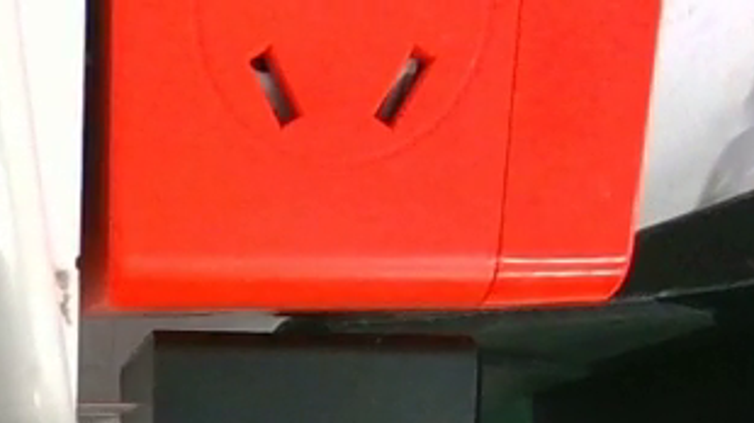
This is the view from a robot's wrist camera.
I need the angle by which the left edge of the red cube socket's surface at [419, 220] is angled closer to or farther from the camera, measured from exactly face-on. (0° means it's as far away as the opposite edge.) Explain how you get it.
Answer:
Normal (right, down, forward): [0.28, -0.06, -0.96]
Result: 18 deg closer to the camera.
